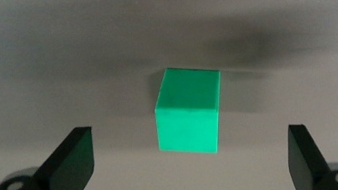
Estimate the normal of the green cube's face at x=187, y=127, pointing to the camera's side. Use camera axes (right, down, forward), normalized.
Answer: [-0.21, 0.64, -0.74]
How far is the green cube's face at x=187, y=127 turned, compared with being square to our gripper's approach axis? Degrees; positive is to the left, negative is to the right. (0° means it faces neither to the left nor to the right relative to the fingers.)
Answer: 7
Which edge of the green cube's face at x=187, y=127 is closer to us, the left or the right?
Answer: right
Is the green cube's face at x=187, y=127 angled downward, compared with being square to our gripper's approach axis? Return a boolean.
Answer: true
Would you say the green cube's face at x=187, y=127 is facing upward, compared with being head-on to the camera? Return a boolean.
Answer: false
